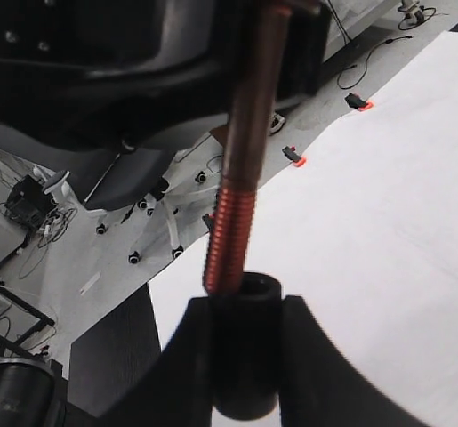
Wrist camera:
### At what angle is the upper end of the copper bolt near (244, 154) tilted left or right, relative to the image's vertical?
11° right.

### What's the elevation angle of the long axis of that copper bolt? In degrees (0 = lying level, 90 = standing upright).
40°.

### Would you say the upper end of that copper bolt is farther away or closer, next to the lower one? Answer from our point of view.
Closer.

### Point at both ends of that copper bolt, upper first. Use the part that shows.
(274, 2) and (217, 295)

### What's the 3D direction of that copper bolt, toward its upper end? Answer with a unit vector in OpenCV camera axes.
[0.18, -0.93, -0.32]

